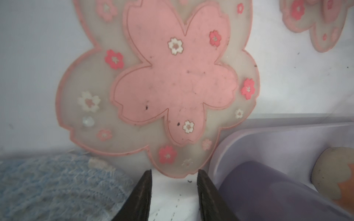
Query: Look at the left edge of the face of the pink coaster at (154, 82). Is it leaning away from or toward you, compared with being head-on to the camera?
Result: toward me
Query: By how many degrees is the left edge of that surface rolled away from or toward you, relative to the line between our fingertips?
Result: 21 deg toward me
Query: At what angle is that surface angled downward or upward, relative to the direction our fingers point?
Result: 13 deg upward
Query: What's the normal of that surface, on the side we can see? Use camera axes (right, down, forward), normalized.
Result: x=0.36, y=0.24, z=-0.90
